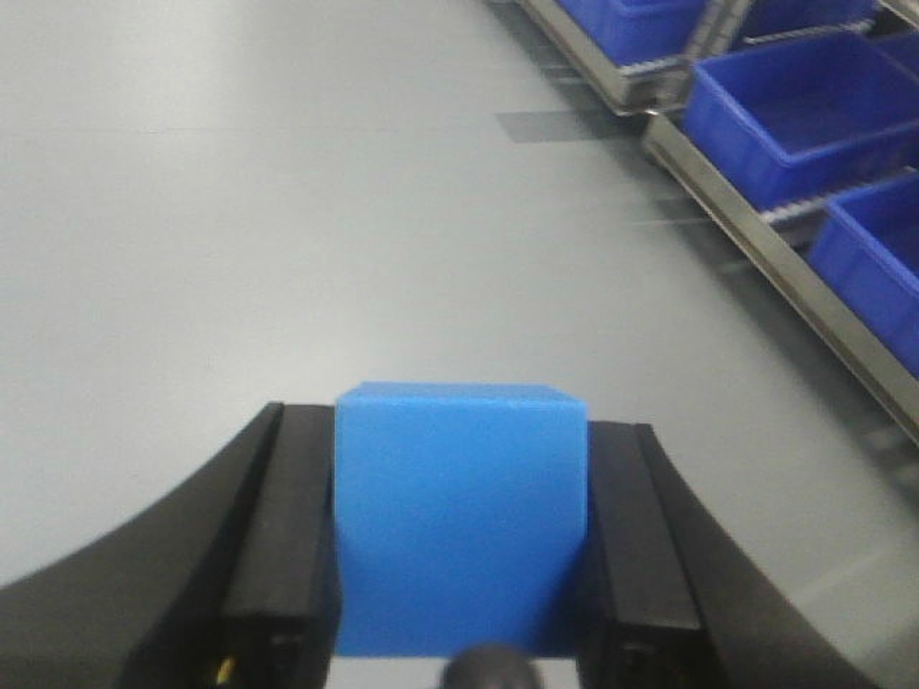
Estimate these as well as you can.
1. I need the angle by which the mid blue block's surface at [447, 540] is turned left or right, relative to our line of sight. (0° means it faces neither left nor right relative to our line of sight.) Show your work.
Normal (right, down, forward): [0.06, 0.09, -0.99]
Result: Right by 3 deg.
